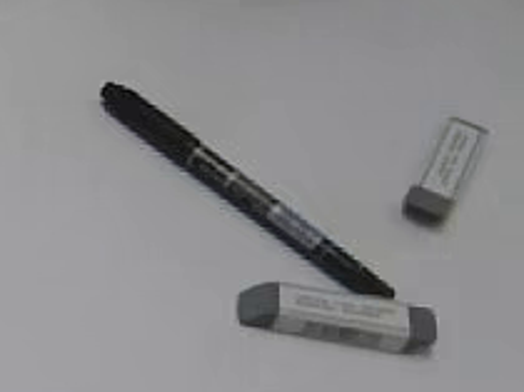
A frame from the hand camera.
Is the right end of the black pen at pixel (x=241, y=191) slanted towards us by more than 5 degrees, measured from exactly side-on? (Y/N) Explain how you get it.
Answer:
Ends: right (x=388, y=300); left (x=103, y=89)
Axis, left to right (right, down, forward): (0.75, 0.60, -0.27)
Result: Y
